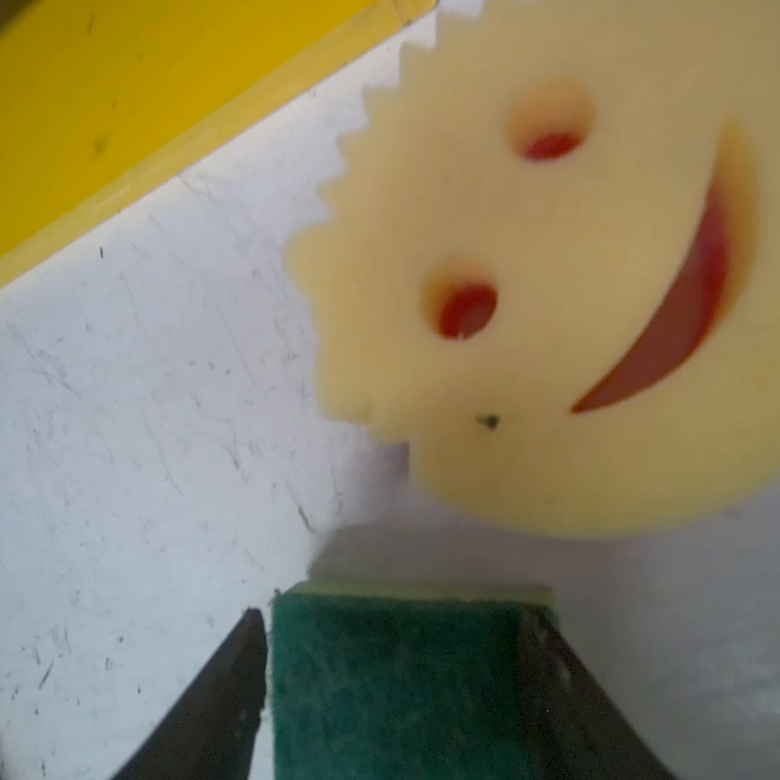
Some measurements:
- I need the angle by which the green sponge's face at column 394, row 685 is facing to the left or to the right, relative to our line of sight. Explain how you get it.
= Normal (right, down, forward): [-0.18, -0.11, -0.98]
Result: 10° to the left
